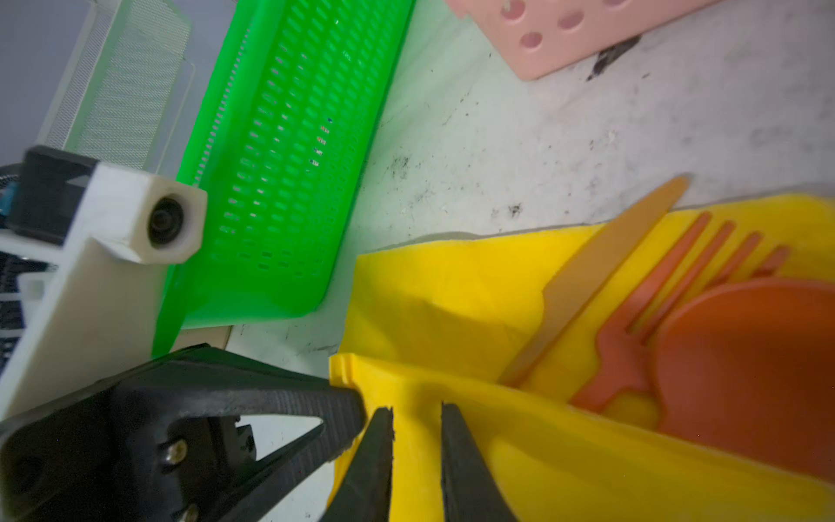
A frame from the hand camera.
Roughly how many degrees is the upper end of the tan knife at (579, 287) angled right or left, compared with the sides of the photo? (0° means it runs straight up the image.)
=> 39 degrees right.
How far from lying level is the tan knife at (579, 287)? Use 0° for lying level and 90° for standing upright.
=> 2 degrees.
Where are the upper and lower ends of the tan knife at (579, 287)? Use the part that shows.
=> (674, 169) and (501, 385)
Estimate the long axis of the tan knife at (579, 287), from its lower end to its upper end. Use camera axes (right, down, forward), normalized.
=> x=0.56, y=-0.80, z=-0.22
